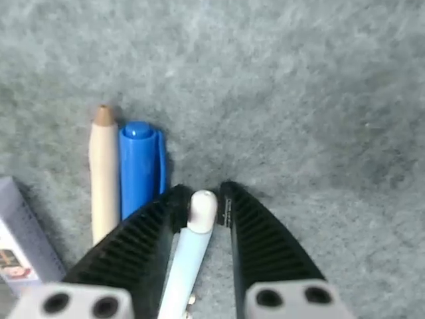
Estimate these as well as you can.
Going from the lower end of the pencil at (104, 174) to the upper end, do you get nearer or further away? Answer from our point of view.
Nearer
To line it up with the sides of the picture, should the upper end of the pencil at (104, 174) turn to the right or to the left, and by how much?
Turn it 1° right
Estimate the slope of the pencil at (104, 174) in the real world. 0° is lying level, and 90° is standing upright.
6°
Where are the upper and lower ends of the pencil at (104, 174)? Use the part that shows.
(103, 105) and (104, 244)
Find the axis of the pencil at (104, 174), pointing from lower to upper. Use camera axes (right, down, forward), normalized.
x=0.14, y=-0.89, z=-0.43
